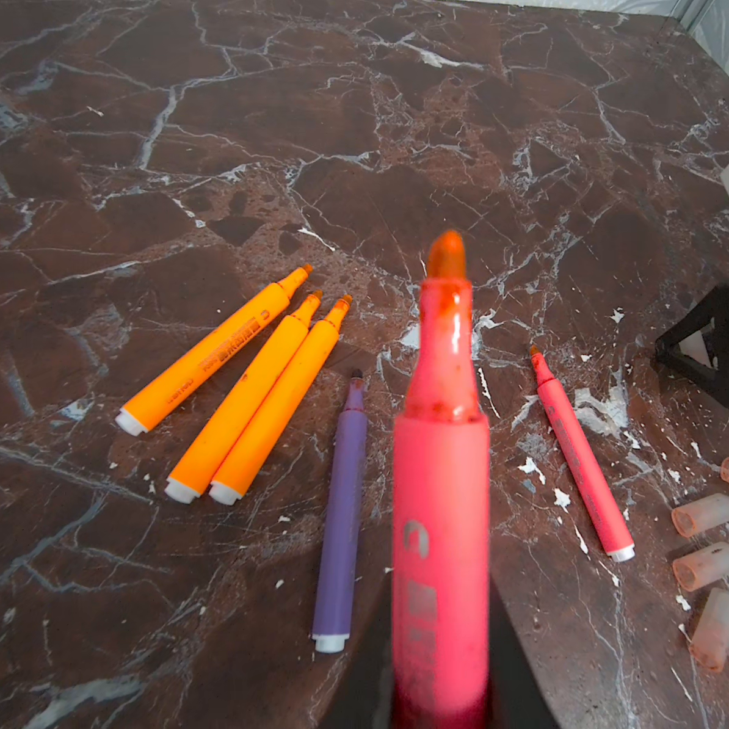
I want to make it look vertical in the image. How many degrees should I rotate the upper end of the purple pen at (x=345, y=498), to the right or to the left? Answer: turn it 5 degrees to the left
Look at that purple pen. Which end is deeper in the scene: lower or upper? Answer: the upper end
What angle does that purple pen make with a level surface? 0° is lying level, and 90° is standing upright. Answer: 0 degrees
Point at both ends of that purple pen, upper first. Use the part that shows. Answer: (x=357, y=370) and (x=330, y=653)
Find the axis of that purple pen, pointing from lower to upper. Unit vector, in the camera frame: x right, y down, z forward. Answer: [0.08, -0.89, 0.45]
